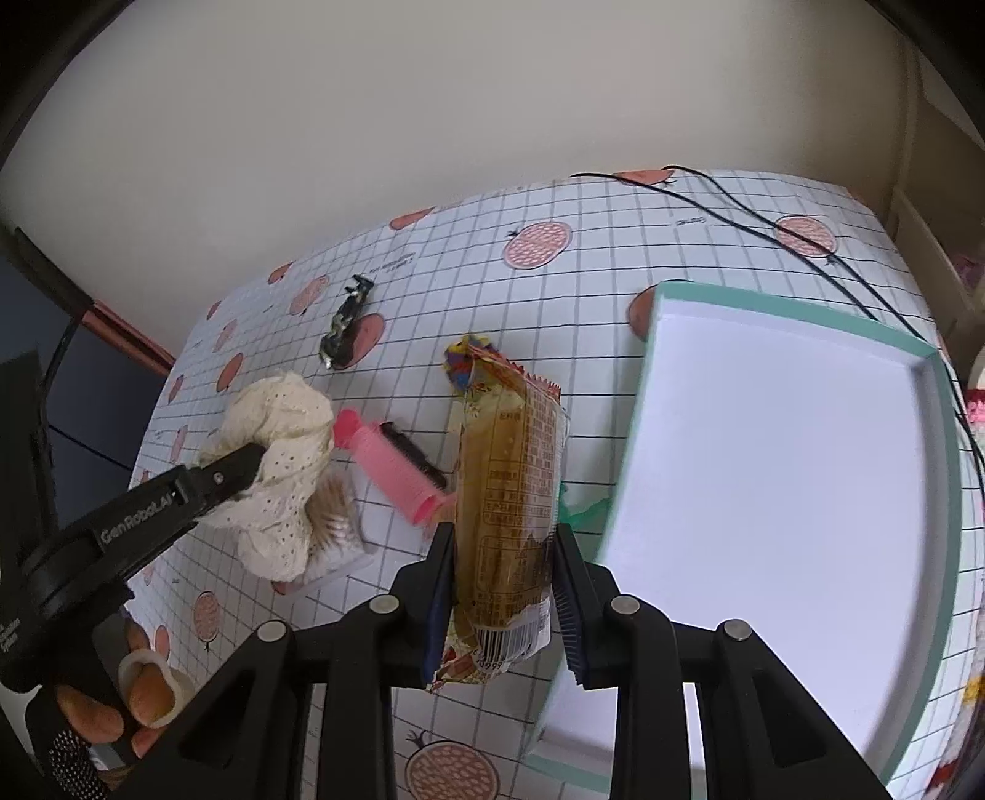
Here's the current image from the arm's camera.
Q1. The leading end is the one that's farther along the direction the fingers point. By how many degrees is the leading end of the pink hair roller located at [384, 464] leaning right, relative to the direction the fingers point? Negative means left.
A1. -44

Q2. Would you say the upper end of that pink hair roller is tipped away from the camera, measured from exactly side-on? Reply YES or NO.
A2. YES

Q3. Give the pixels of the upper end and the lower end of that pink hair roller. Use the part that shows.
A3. [337, 414] and [432, 513]

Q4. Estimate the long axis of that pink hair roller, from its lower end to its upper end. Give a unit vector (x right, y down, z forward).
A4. [-0.66, -0.38, 0.65]

